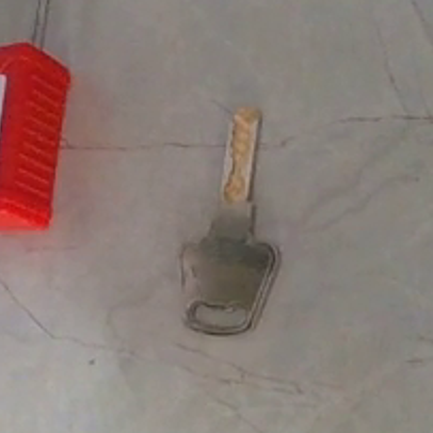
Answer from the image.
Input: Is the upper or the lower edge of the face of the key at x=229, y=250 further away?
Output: upper
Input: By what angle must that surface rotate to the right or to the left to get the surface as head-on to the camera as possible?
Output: turn it 26 degrees right
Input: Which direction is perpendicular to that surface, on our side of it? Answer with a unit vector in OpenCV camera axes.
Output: x=-0.44, y=-0.24, z=-0.87
